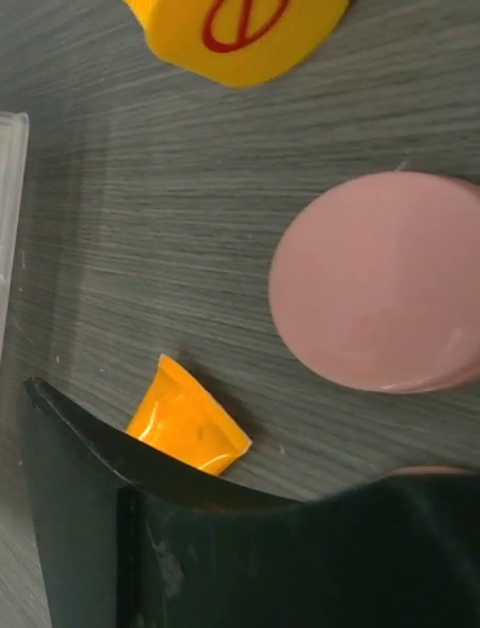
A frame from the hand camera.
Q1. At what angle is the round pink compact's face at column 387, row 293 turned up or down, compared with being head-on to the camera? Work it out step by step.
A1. Normal (right, down, forward): [-0.62, -0.02, -0.78]
Result: 3 degrees up

